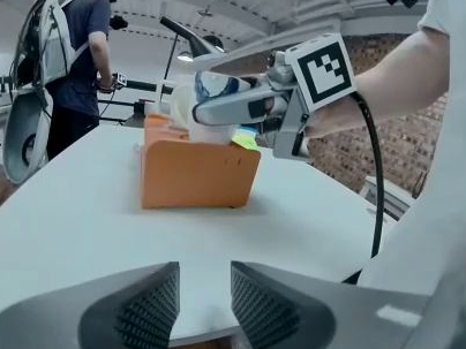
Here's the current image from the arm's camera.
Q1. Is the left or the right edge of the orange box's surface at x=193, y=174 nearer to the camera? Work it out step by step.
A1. Normal (right, down, forward): [0.40, 0.47, -0.79]
Result: the left edge

